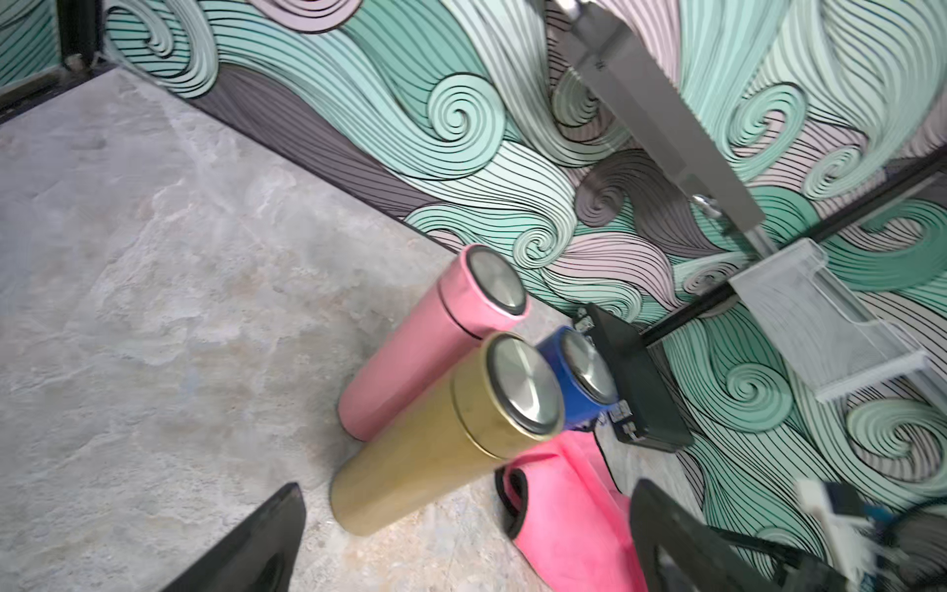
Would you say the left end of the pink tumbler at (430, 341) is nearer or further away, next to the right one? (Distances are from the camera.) Further away
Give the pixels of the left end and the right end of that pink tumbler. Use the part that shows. (344, 427) and (509, 263)
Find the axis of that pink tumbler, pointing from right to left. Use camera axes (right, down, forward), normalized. [-0.62, 0.58, 0.53]
